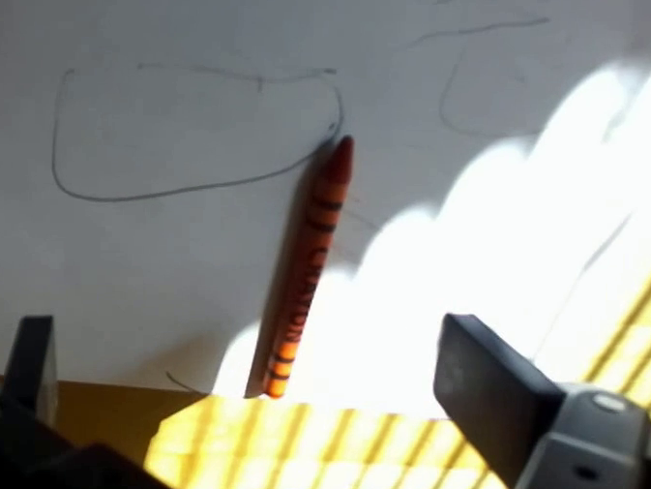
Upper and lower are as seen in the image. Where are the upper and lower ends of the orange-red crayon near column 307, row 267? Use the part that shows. column 345, row 135 and column 270, row 396
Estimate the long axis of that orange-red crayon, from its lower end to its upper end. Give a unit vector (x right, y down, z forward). x=0.24, y=-0.85, z=-0.46
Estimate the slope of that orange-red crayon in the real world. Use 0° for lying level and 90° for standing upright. 0°.
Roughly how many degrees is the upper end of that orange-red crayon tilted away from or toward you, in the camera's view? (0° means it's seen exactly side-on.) Toward by 31°.
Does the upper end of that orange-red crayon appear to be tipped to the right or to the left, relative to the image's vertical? Right.
